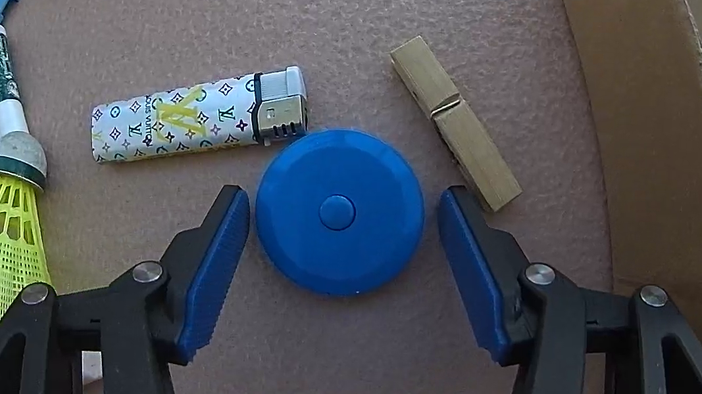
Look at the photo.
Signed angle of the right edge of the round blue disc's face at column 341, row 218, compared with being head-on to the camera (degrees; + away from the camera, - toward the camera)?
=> -4
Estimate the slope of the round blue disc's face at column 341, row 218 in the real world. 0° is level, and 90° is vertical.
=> 4°
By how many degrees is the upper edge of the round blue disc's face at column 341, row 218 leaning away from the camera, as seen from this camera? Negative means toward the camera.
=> -4
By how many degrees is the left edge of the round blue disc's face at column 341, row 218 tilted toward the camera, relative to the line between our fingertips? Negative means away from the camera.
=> -4
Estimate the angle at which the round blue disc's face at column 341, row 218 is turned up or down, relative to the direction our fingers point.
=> 29° up
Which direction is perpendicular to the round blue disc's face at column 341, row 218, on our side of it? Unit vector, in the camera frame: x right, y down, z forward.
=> [-0.05, 0.02, -1.00]
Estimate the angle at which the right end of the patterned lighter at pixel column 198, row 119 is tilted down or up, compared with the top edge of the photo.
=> 11° up
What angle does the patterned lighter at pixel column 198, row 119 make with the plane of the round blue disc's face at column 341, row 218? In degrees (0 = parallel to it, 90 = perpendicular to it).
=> 0°
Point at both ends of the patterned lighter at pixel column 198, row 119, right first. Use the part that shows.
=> column 307, row 99 and column 90, row 140
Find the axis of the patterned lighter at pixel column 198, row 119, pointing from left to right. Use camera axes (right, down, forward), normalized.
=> [0.98, -0.18, -0.05]
